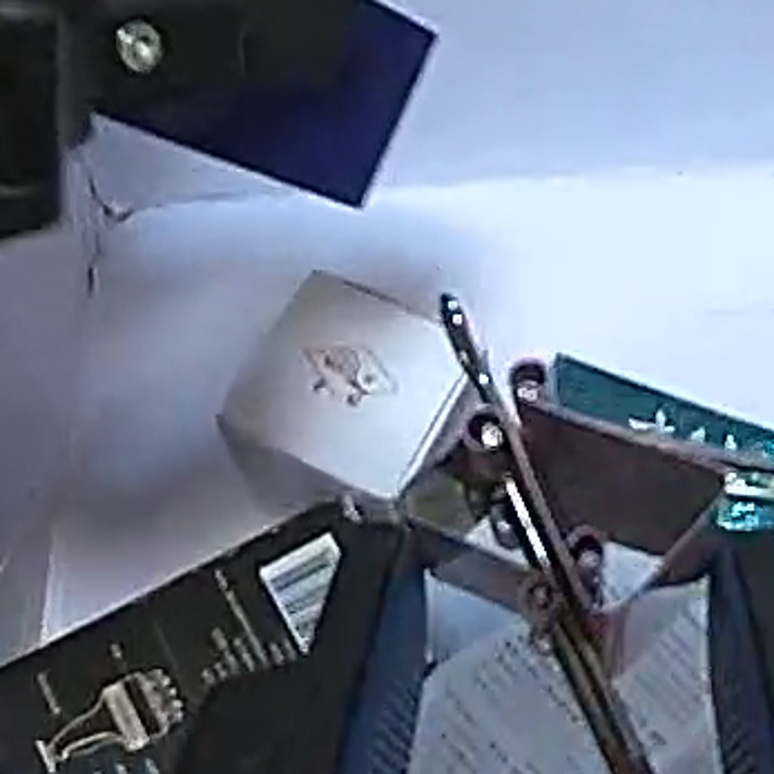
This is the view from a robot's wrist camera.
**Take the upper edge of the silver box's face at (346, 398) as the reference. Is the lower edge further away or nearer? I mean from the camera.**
nearer

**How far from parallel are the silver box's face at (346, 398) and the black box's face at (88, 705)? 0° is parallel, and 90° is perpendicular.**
4 deg

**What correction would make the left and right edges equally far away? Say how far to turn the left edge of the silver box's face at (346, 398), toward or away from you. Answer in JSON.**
{"turn": "toward", "degrees": 19}

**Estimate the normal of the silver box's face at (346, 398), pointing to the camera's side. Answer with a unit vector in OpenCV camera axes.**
[-0.28, -0.44, -0.86]

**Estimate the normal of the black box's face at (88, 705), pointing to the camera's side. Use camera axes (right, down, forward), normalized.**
[-0.27, -0.50, -0.83]

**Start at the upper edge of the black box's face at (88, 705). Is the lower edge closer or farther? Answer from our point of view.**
closer

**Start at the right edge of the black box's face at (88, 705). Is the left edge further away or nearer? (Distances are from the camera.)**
further away

